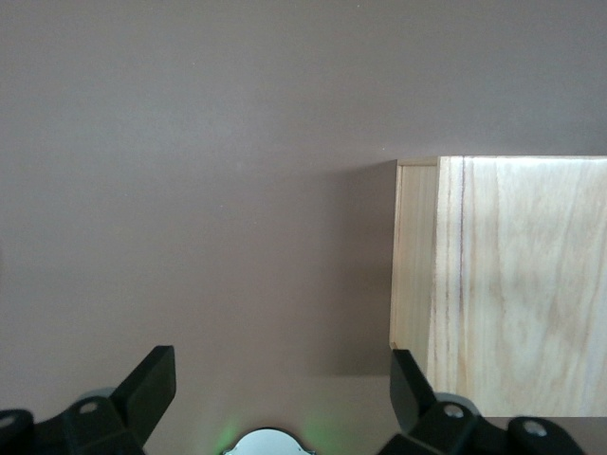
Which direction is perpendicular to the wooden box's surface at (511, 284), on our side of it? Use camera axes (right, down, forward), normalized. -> (0.00, 0.16, -0.99)
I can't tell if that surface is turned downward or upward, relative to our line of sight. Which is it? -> Downward
